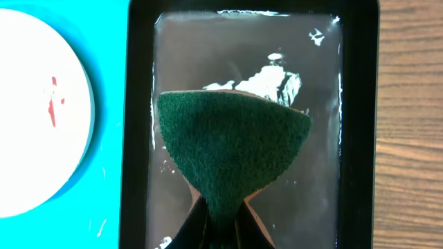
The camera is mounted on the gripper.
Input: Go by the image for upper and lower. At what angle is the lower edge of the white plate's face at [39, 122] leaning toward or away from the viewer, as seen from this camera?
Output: away by 1 deg
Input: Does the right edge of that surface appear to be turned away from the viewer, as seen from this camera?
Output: no
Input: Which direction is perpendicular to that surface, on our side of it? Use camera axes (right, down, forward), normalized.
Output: [-0.11, 0.01, -0.99]
